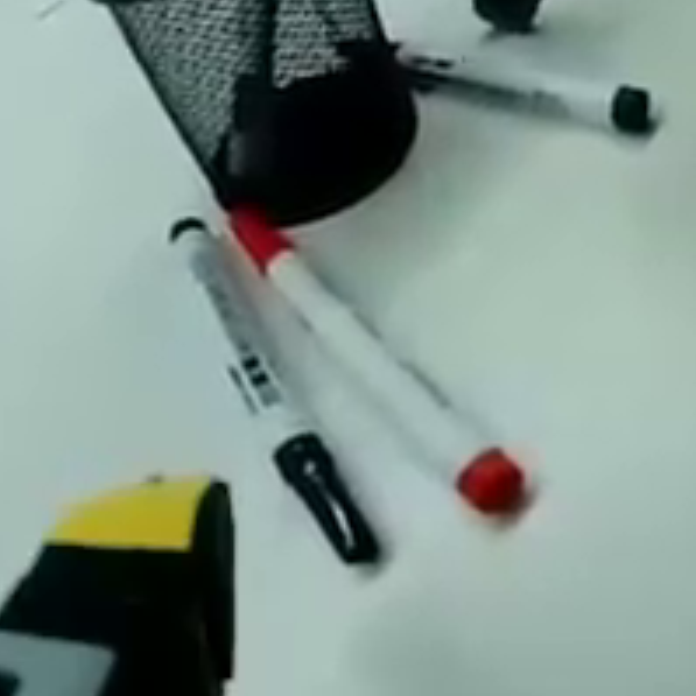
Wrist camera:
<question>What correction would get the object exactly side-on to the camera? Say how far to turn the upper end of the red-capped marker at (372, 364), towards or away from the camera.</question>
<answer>turn it 40 deg towards the camera</answer>
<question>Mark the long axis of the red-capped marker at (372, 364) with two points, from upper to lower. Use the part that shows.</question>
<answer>(233, 210) and (520, 508)</answer>
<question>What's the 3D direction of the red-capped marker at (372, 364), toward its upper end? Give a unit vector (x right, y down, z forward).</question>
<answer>(-0.53, -0.57, 0.63)</answer>
